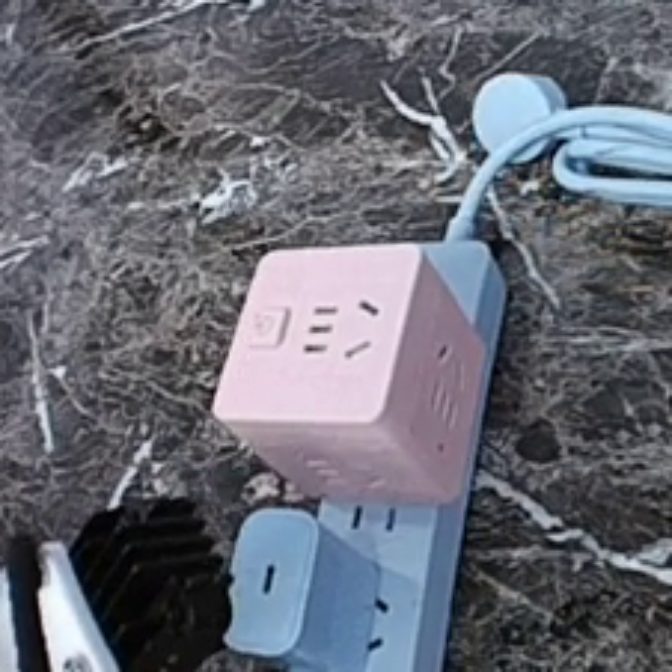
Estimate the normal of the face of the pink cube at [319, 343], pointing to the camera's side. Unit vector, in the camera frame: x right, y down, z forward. x=-0.45, y=-0.47, z=-0.76
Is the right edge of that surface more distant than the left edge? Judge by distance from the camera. no
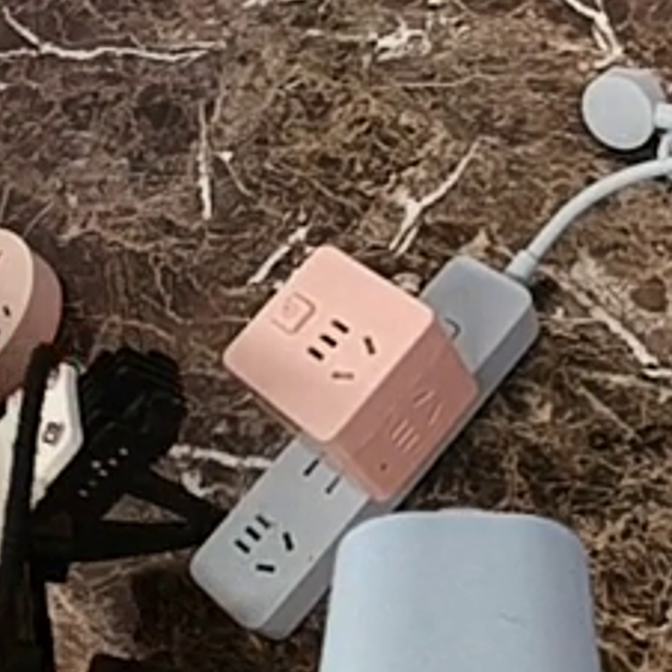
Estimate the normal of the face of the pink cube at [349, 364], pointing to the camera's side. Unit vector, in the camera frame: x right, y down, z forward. x=-0.37, y=-0.46, z=-0.81
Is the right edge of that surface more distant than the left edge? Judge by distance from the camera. no
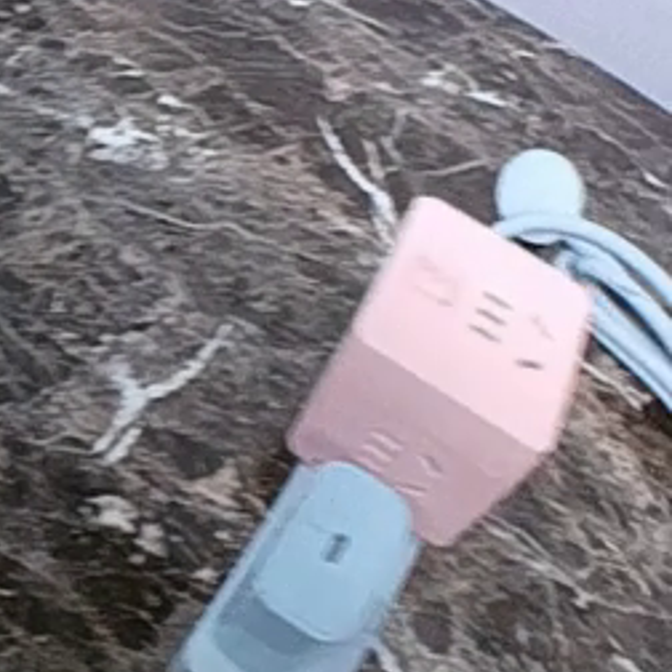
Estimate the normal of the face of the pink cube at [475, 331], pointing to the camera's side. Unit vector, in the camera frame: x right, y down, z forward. x=0.32, y=-0.53, z=-0.79
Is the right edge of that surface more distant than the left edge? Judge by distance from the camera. yes
